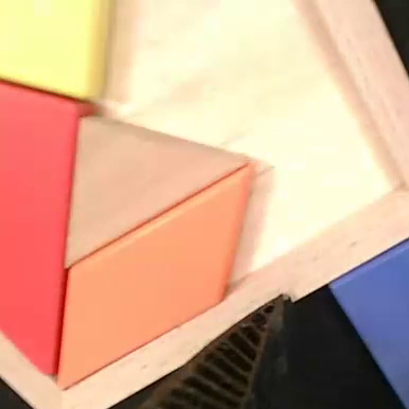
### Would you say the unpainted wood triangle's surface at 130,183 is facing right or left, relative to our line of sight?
Left.

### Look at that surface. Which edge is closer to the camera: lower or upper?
The upper edge.

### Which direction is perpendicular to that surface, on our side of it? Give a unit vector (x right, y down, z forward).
(-0.14, 0.22, -0.97)

